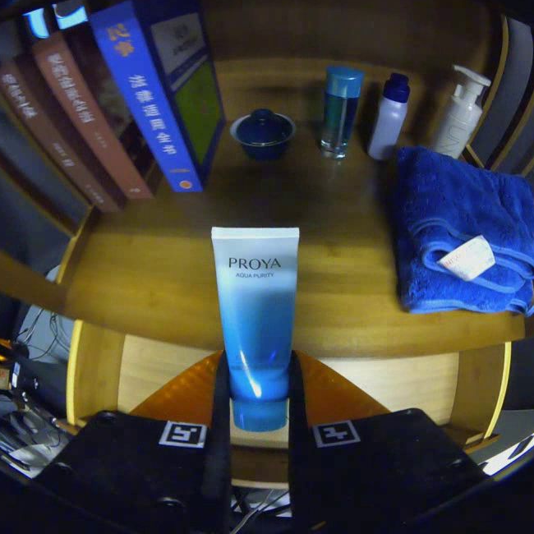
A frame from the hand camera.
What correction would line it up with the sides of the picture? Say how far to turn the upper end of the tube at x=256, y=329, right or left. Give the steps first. Ends: upper x=252, y=225; lower x=262, y=431
Result: Turn it right by 3°
